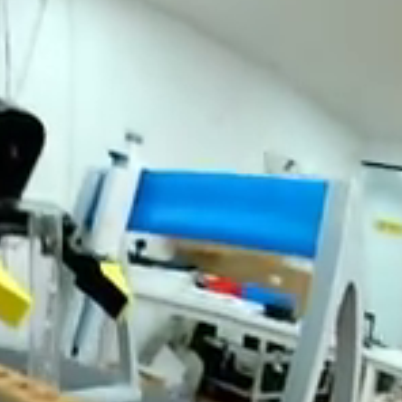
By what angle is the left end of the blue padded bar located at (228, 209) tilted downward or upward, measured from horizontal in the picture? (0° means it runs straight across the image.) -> 9° upward
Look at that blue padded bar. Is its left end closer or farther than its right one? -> Farther
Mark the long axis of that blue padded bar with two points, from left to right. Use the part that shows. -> (128, 197) and (326, 228)
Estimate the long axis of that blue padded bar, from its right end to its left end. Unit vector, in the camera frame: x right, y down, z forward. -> (-0.79, -0.06, 0.62)
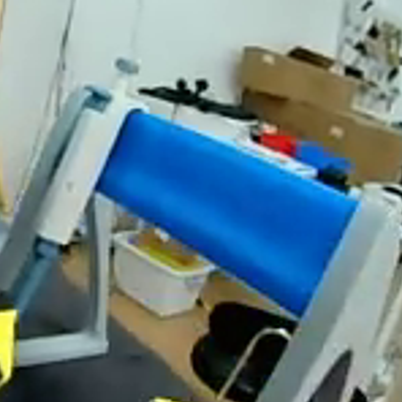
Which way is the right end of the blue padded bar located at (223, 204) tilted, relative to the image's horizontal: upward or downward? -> Downward
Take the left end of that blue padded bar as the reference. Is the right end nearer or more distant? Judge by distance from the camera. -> Nearer
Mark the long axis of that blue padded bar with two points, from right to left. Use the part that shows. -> (329, 266) and (114, 146)
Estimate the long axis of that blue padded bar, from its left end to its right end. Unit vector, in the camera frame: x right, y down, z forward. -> (0.68, 0.37, -0.64)
